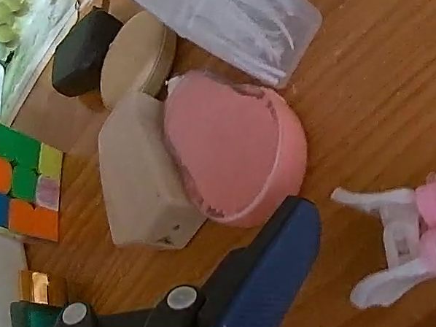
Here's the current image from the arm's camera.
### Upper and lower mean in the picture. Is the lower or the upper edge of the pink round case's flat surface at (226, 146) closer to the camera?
The lower edge.

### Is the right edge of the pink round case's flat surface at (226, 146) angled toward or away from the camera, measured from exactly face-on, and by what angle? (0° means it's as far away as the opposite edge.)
43 degrees toward the camera.

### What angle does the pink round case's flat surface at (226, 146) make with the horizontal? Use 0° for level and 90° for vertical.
1 degree.

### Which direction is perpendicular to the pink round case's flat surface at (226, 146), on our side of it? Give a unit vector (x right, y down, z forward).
[-0.68, -0.22, -0.70]

